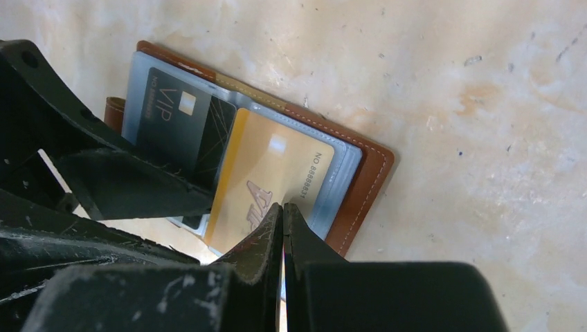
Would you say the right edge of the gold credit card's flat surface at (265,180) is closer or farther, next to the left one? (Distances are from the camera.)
closer
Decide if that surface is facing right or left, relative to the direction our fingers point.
left
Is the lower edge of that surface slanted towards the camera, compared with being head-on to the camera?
no
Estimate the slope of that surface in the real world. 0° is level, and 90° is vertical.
2 degrees
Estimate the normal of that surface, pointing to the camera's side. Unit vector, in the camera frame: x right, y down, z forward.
(-0.38, 0.19, -0.90)
